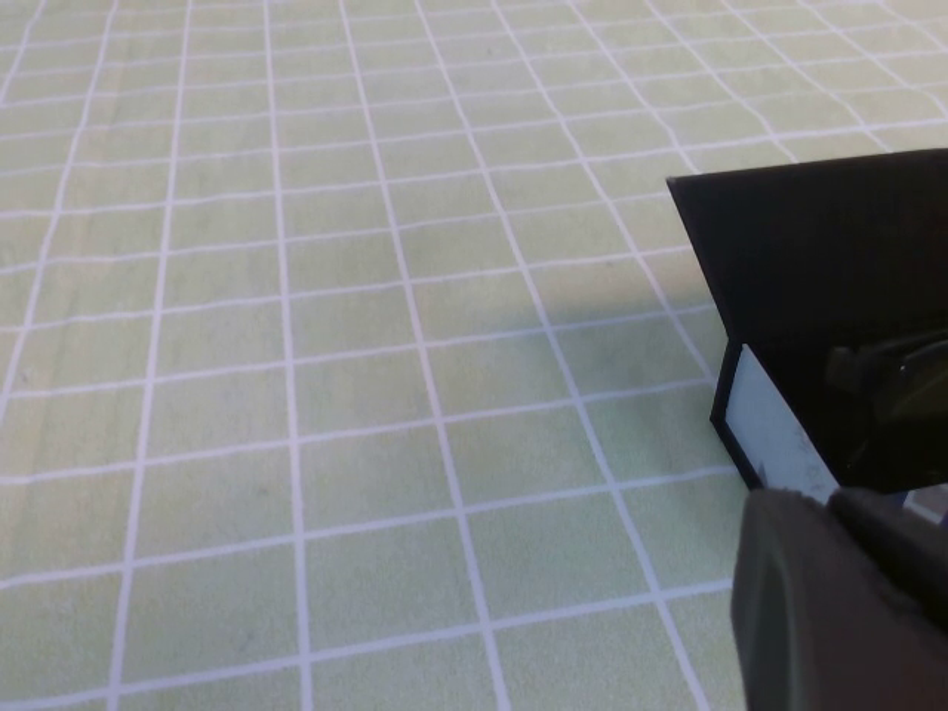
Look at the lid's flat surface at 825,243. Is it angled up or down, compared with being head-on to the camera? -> up
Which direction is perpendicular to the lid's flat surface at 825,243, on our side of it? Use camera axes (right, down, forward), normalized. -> x=0.07, y=-0.38, z=-0.92
